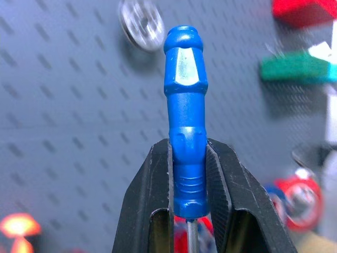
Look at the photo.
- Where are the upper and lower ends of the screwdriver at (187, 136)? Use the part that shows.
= (181, 25) and (192, 252)
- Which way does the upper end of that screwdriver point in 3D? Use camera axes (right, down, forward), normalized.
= [-0.05, -1.00, 0.06]
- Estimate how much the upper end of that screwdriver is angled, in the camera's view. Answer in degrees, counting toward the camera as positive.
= -1
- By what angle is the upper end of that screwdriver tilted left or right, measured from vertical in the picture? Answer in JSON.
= {"direction": "left", "degrees": 3}
